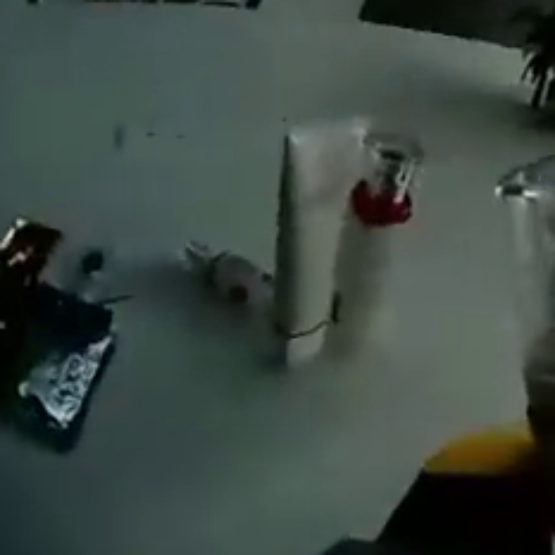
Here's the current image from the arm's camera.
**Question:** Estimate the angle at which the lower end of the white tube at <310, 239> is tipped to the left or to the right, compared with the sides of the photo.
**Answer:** To the left by 7°

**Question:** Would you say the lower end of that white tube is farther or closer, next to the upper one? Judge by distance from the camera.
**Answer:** Farther

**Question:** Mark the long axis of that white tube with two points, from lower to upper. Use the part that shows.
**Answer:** <299, 367> and <333, 112>

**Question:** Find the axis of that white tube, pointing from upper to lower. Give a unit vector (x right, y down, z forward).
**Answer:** x=-0.07, y=0.77, z=0.63

